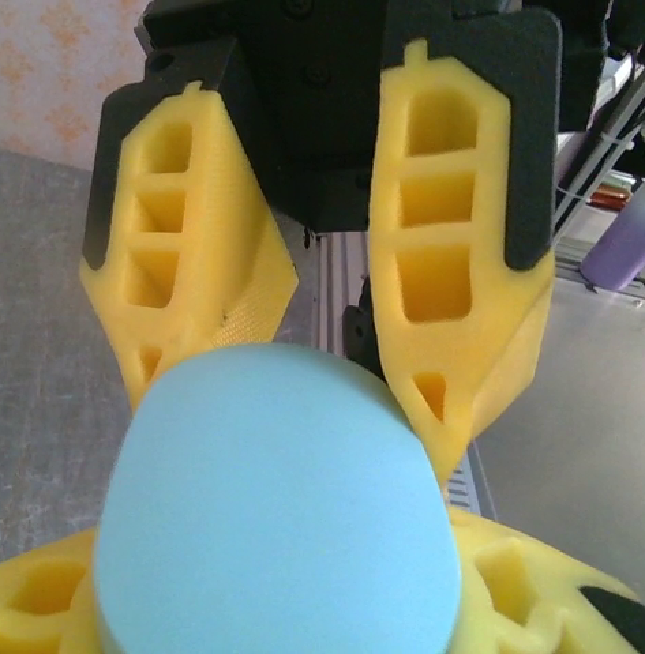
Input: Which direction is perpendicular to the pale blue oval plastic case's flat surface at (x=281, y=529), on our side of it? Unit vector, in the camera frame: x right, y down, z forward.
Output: [0.08, -0.66, -0.74]
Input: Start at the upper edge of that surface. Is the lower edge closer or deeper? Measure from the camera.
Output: closer
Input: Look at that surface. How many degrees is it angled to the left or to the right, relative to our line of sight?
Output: 2° to the right
